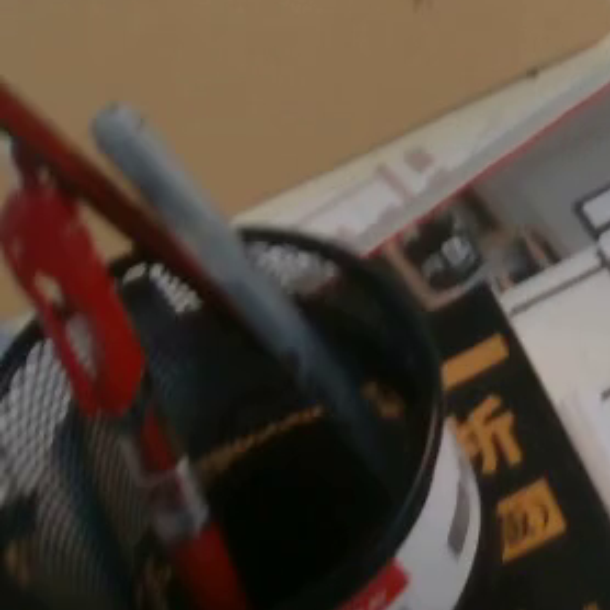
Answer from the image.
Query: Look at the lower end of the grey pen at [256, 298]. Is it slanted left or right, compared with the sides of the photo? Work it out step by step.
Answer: Ends: lower [402, 476]; upper [101, 111]
Result: right
